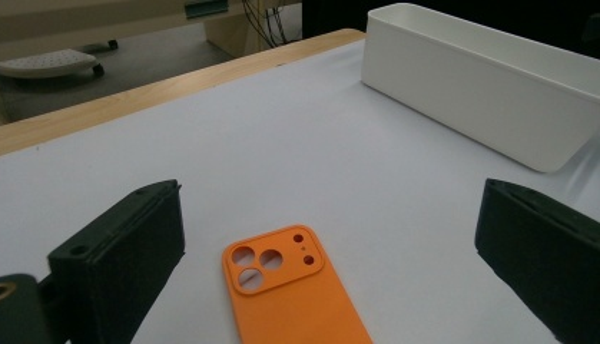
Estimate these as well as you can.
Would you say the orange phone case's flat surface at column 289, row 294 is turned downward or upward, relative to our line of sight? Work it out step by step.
Normal (right, down, forward): (0.06, -0.70, -0.71)
Result: Up.
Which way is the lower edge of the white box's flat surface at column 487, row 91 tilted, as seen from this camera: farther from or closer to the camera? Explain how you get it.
Normal (right, down, forward): (-0.73, 0.48, -0.48)
Result: Farther.
